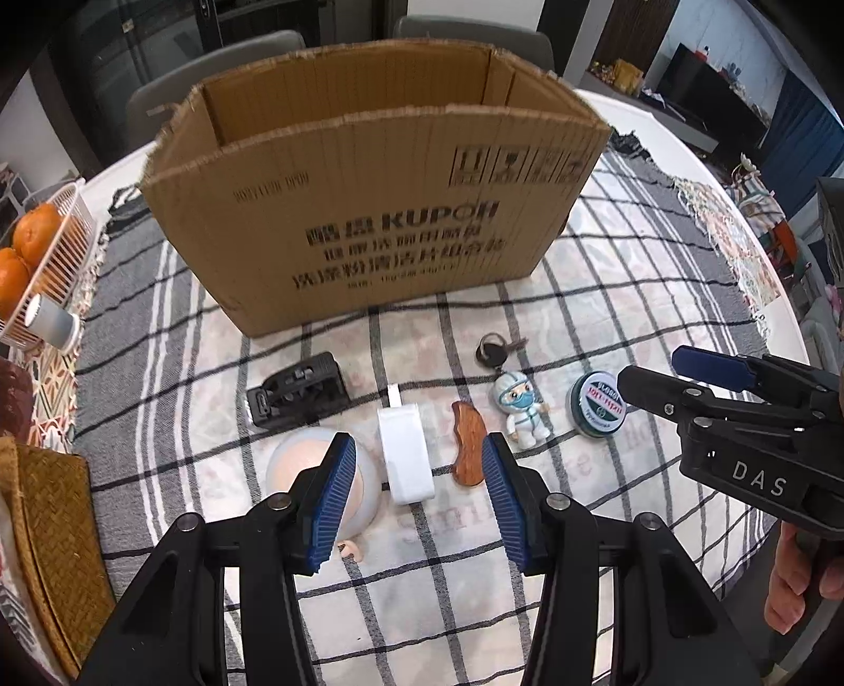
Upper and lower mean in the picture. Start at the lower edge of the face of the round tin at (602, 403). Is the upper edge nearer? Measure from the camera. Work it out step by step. Normal (right, down, forward): x=0.08, y=-0.38, z=-0.92
Result: No.
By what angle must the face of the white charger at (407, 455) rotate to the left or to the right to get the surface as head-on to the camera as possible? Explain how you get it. Normal (right, down, forward): x=0.11, y=-0.37, z=-0.92
Result: Turn it 4 degrees left.
